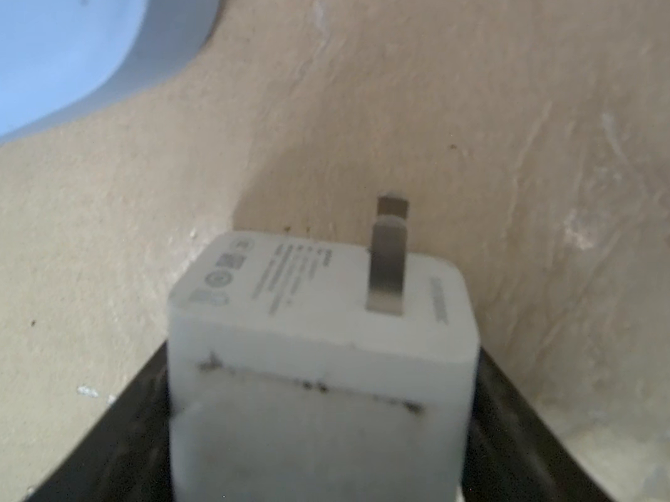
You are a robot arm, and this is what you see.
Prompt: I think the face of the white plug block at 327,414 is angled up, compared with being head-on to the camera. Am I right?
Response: nope

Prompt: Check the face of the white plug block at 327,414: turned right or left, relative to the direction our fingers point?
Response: left

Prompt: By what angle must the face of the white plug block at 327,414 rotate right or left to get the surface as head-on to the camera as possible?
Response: turn it right by 11 degrees

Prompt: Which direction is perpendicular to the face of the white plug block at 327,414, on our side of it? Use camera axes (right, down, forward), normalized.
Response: x=-0.12, y=0.43, z=-0.89

